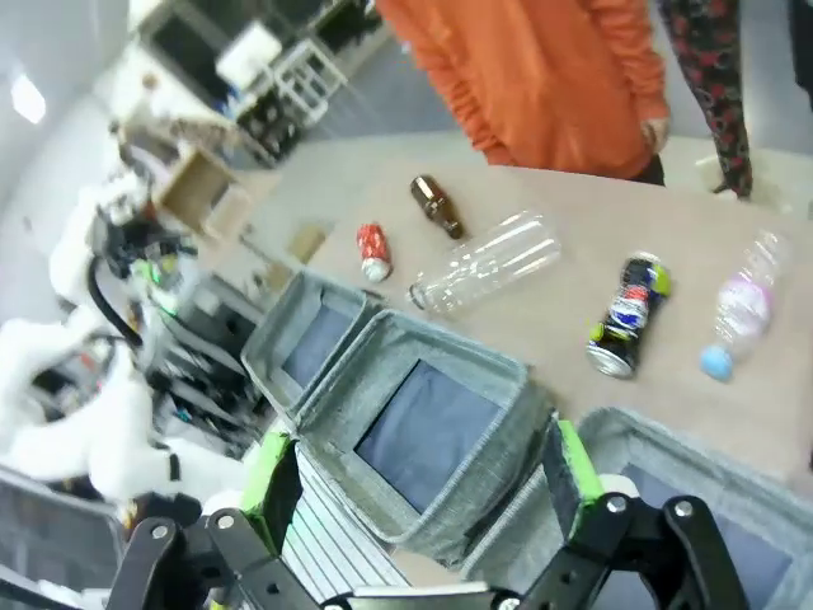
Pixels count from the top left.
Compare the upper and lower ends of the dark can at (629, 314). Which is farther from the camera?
Upper.
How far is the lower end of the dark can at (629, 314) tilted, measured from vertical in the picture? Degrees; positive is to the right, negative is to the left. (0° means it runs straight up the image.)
-24
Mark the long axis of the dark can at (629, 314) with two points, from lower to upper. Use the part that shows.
(602, 372) and (654, 256)
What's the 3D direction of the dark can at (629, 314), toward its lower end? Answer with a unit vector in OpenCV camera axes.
x=-0.54, y=0.81, z=-0.21
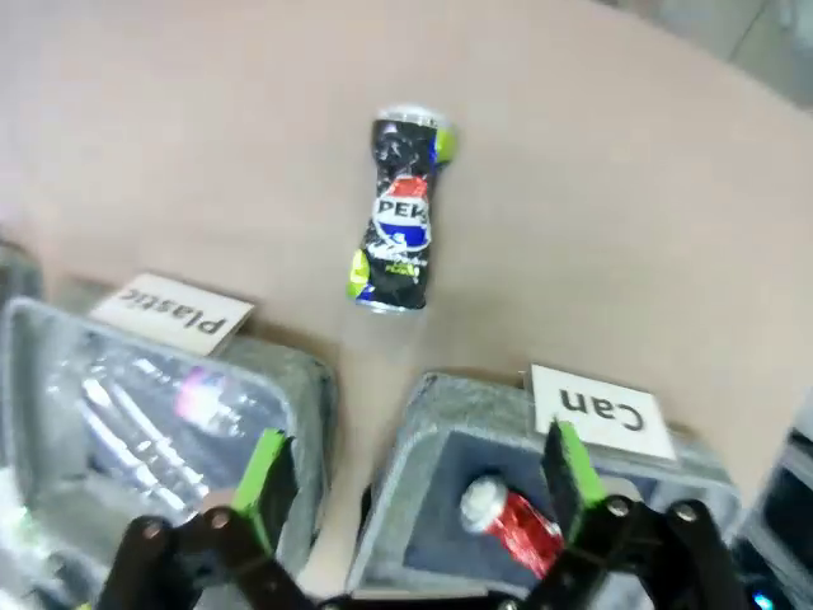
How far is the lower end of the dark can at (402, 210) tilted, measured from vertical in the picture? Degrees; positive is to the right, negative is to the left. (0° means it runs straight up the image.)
-9
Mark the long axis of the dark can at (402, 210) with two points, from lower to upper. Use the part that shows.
(387, 315) and (419, 106)
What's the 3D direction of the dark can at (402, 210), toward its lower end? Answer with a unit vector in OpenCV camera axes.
x=-0.15, y=0.97, z=0.19
